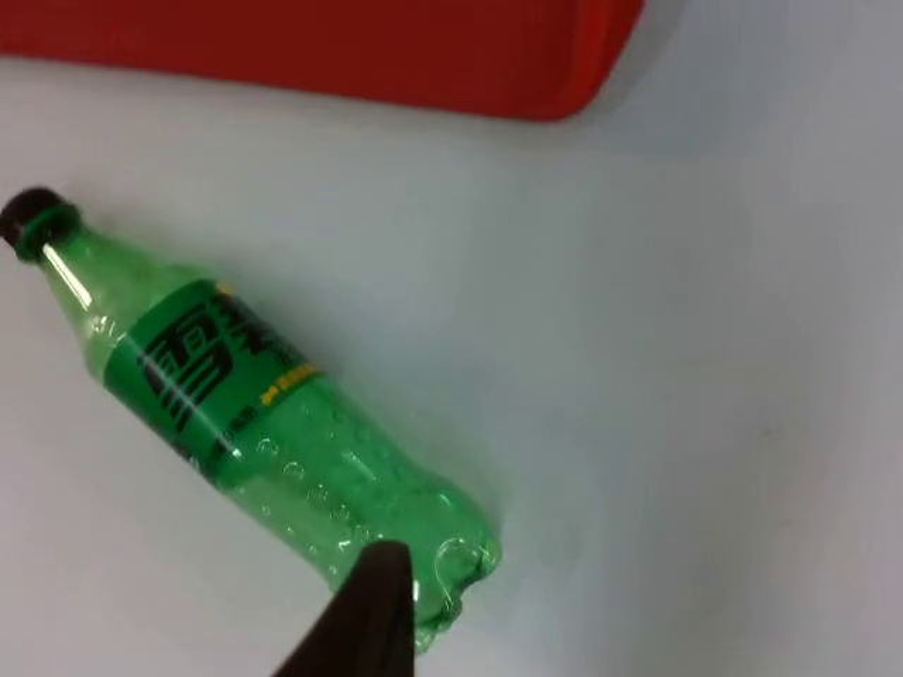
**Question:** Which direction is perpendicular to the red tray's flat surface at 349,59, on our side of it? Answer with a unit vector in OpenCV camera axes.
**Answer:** x=-0.06, y=-0.22, z=-0.97

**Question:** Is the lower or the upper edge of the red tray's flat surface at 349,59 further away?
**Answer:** upper

